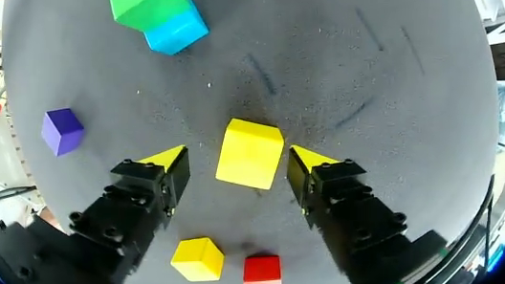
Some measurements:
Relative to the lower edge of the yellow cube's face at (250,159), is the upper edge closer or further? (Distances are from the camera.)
closer
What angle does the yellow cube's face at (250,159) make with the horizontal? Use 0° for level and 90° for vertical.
2 degrees
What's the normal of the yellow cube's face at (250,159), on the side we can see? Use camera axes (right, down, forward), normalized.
[-0.02, 0.32, -0.95]
